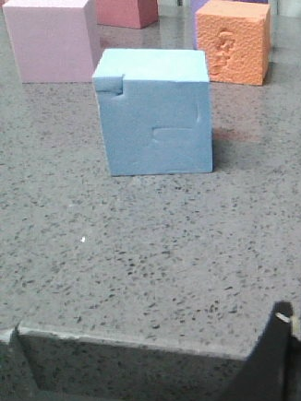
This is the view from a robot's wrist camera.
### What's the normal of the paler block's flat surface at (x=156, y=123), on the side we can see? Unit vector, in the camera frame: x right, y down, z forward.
x=-0.05, y=0.54, z=-0.84

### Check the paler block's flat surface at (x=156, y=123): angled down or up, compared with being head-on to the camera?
Down.

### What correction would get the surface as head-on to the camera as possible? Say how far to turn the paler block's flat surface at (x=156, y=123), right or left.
Turn it right by 3 deg.

